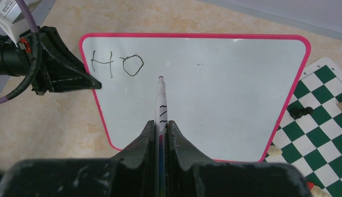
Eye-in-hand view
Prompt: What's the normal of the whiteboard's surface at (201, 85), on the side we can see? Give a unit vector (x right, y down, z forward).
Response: x=-0.13, y=0.55, z=-0.83

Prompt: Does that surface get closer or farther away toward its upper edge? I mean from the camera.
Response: closer

